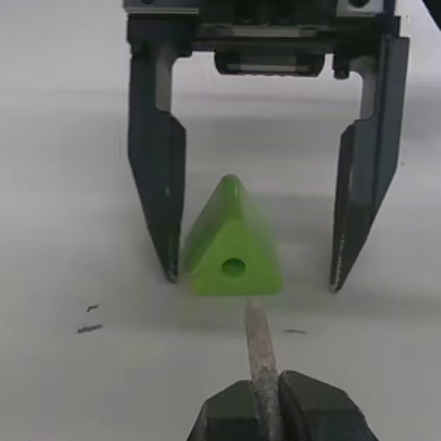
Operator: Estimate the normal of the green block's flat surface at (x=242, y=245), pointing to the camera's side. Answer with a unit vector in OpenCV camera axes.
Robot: (0.00, 0.43, -0.90)
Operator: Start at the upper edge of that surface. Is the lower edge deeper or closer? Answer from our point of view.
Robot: Deeper
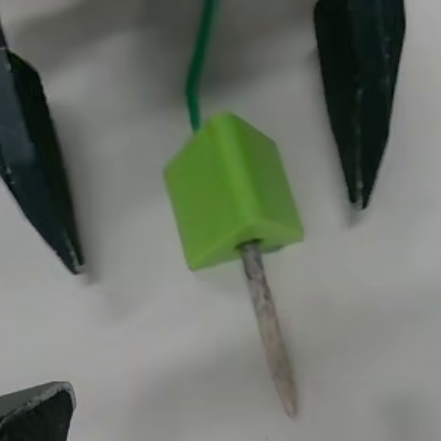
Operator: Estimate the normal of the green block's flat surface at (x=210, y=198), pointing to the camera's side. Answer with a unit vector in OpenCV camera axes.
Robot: (-0.73, -0.09, -0.68)
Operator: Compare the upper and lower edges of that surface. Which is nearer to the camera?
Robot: Lower
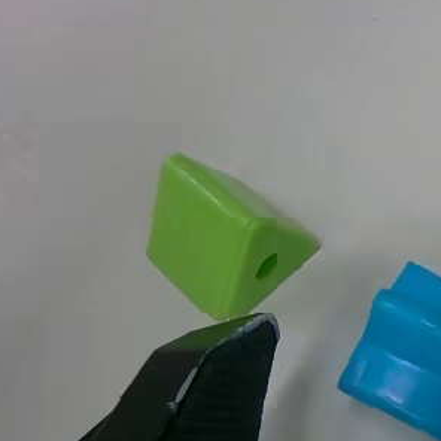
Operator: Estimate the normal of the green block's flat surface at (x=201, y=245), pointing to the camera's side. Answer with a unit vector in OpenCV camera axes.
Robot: (-0.73, 0.23, -0.64)
